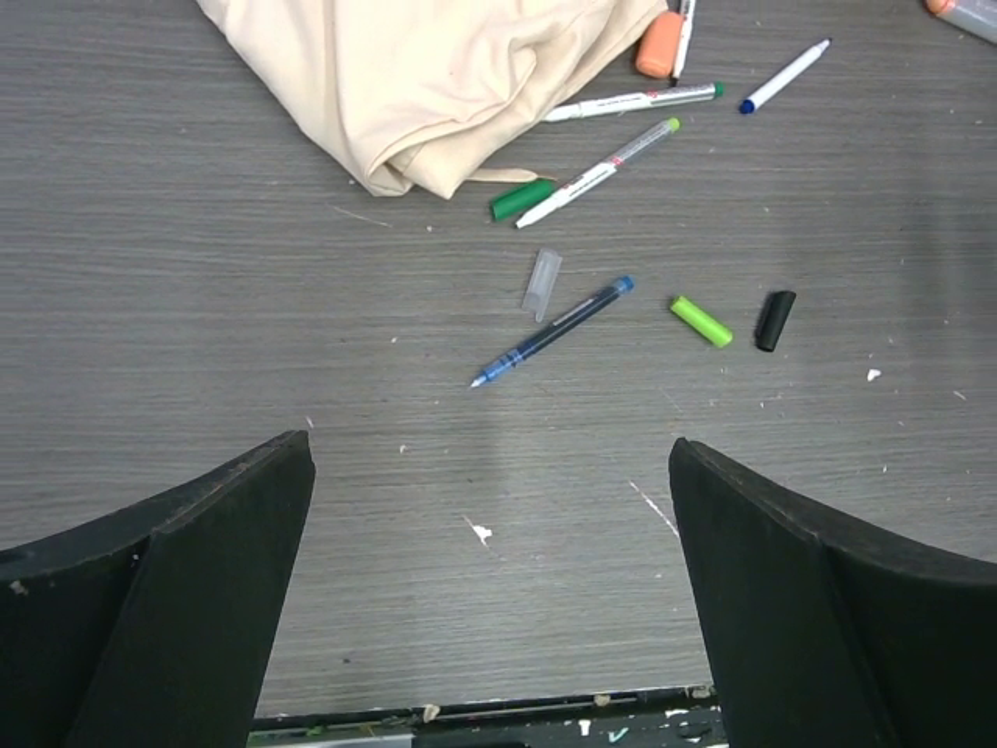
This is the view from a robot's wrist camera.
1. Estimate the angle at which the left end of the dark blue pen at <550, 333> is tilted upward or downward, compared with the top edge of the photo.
down by 34°
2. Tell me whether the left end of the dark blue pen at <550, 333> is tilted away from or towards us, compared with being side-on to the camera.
towards
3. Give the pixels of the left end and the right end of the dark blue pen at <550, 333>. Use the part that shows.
<470, 386> and <632, 278>
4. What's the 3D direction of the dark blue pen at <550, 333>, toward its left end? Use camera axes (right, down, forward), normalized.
(-0.82, 0.55, -0.15)
